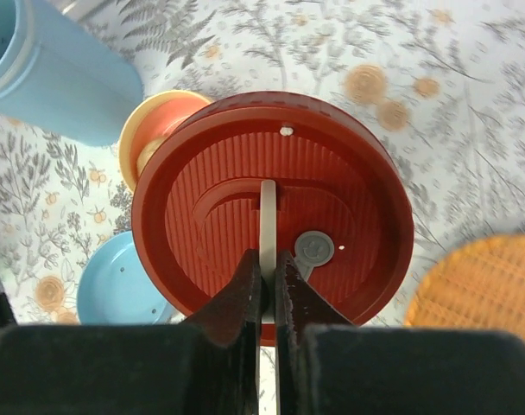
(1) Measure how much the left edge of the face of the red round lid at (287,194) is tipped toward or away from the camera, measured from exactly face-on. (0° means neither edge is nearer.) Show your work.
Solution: Normal (right, down, forward): [-0.15, 0.42, -0.89]
Result: Away by 6 deg
